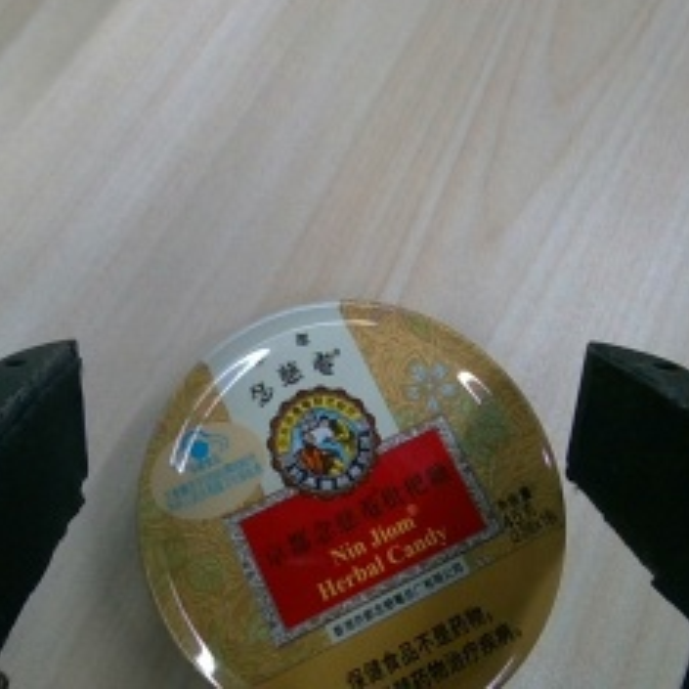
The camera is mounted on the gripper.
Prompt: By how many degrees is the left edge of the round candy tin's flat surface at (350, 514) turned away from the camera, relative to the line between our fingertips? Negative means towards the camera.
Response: -2

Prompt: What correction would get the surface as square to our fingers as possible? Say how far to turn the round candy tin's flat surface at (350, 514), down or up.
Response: turn it 31 deg down

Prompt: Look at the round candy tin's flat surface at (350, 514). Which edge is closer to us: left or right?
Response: left

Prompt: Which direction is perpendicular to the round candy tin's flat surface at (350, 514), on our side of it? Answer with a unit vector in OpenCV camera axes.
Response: (0.15, -0.23, -0.96)

